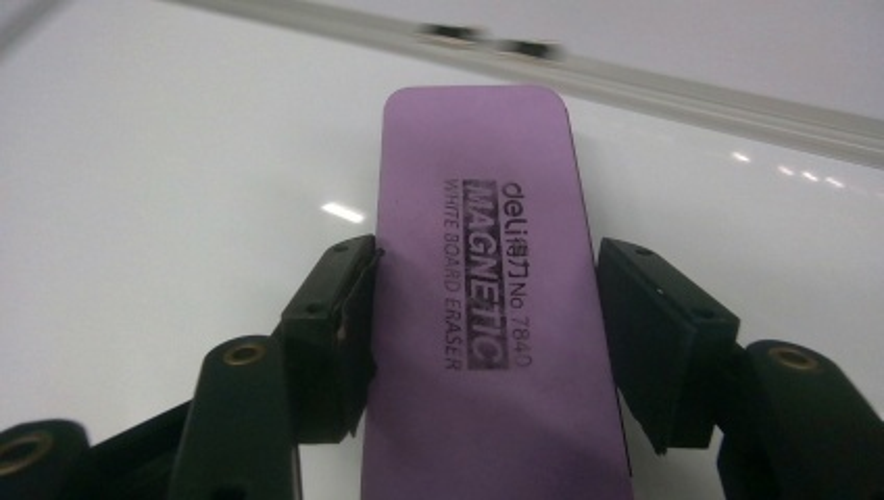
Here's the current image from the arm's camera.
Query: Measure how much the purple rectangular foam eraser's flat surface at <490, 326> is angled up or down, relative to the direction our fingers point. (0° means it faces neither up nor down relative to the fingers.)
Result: Up by 43°
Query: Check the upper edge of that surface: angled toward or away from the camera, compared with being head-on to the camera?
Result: Away
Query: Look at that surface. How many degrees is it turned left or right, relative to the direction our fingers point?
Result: Left by 4°
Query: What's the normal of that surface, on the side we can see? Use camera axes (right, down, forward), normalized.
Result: x=-0.04, y=-0.43, z=-0.90
